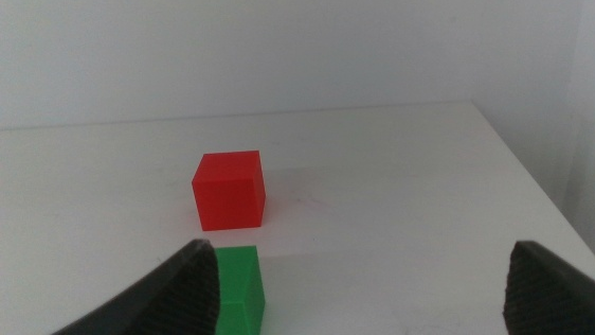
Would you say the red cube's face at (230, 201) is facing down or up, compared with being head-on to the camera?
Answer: Down.
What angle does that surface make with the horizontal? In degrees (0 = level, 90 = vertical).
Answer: 88°.
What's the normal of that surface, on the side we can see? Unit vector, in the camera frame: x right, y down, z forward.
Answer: [-0.02, 0.54, -0.84]
